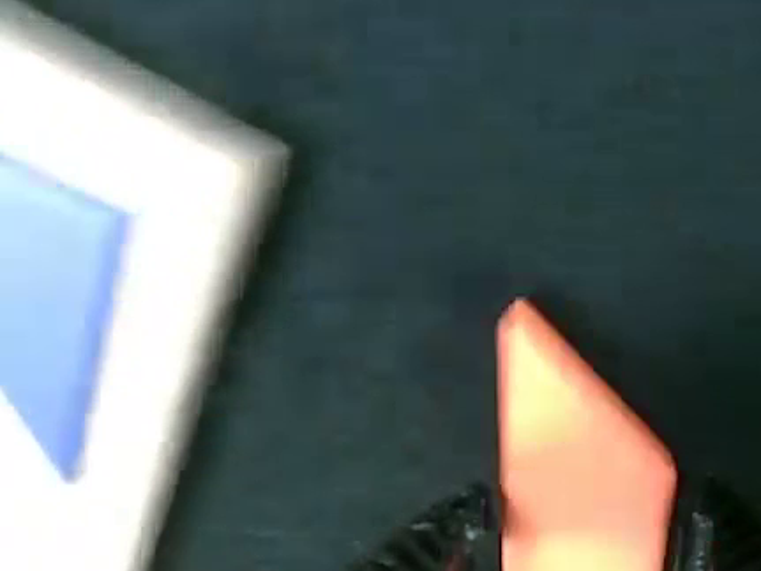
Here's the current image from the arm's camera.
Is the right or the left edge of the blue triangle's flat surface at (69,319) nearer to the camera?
Right

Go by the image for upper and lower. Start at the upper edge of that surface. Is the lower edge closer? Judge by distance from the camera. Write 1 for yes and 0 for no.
0

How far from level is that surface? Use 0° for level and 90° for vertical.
2°

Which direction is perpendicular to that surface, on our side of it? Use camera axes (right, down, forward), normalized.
(-0.21, 0.42, -0.88)

